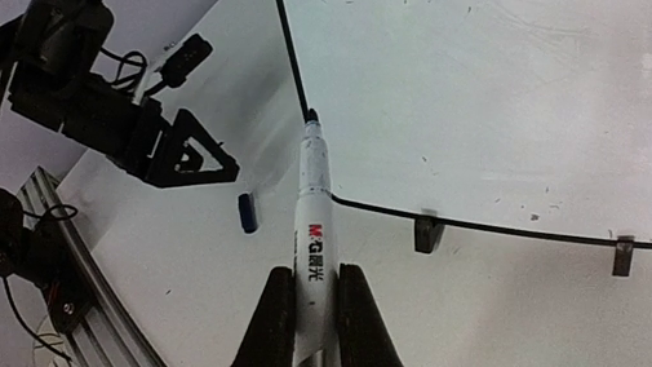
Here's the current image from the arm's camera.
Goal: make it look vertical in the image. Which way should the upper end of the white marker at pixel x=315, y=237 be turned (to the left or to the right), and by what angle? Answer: 0°
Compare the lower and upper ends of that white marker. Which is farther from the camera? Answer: upper
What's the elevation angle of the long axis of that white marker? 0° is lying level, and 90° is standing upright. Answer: 13°
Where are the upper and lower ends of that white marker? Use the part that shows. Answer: x=315, y=110 and x=315, y=365
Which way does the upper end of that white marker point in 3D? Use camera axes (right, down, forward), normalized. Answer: (-0.02, -0.72, 0.69)
